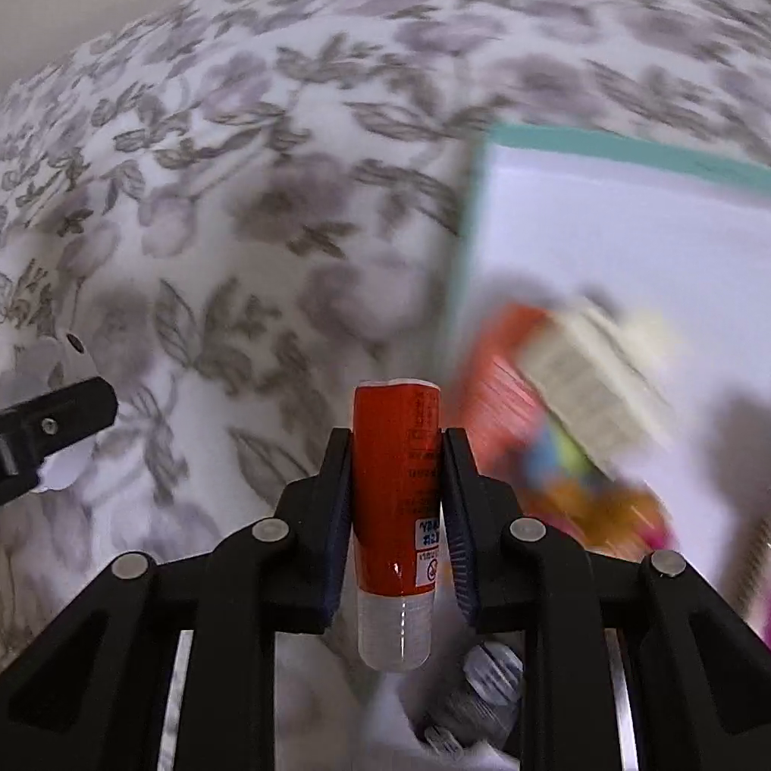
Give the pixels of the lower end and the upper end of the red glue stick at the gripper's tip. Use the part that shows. column 396, row 670 and column 392, row 381
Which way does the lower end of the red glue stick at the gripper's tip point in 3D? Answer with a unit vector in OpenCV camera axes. x=0.01, y=1.00, z=-0.02
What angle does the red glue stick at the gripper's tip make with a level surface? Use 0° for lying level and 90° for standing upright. 11°
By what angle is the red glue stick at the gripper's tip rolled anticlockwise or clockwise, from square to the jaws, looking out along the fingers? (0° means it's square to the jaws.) 1° anticlockwise
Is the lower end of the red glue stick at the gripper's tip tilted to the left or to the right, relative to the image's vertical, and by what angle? 1° right
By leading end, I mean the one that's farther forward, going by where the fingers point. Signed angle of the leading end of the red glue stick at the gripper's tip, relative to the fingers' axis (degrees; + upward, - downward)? 66
